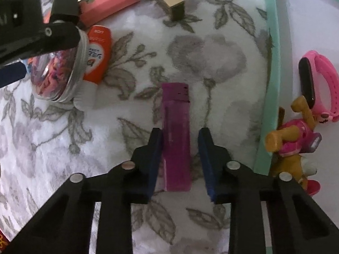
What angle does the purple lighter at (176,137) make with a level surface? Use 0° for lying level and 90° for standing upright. 1°
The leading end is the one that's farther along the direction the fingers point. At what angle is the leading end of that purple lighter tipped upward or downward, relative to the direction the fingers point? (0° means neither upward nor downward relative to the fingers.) 60° upward
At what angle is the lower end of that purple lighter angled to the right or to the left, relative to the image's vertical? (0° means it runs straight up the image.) 0°
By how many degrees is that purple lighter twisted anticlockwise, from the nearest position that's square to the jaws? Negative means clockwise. 1
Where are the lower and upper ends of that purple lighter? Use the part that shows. (176,191) and (176,82)
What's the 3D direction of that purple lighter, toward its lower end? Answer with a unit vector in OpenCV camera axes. x=0.00, y=1.00, z=-0.04
